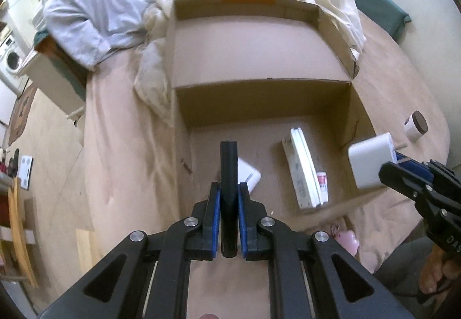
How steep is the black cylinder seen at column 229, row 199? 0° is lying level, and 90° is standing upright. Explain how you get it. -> Ends: lower column 228, row 257; upper column 229, row 140
Axis, upper to lower (right, down, forward): (0.00, 1.00, 0.01)
Up: (0.03, -0.29, -0.96)
Result: 17 deg
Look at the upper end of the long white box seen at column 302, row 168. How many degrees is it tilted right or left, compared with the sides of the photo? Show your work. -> Ends: upper column 290, row 128; lower column 311, row 208
Result: 14 deg left
